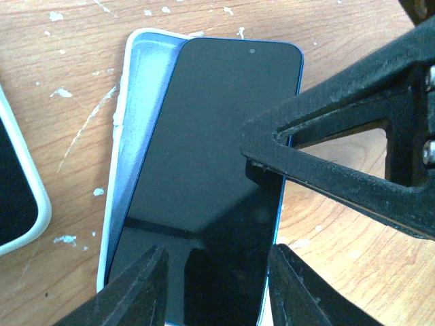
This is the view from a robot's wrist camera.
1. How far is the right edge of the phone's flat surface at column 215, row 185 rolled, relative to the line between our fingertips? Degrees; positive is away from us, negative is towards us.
-6
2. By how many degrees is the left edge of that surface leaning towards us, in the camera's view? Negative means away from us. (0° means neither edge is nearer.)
-7
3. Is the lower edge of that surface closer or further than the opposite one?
closer
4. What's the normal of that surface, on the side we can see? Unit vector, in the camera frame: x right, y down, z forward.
[-0.12, -0.36, -0.93]
